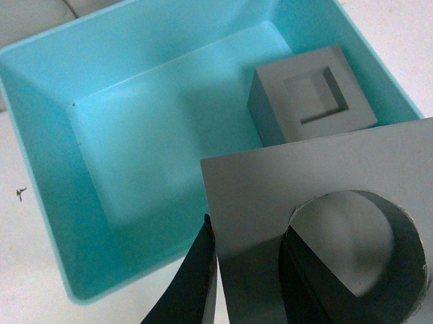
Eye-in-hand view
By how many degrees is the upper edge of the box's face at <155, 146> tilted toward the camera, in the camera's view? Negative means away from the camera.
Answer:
-20
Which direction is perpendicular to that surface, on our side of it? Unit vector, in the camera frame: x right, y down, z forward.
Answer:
x=0.03, y=-0.29, z=-0.96
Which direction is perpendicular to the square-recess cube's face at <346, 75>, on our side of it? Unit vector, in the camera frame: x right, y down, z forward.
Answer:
x=-0.05, y=-0.25, z=-0.97
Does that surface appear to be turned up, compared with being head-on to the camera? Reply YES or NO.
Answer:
YES
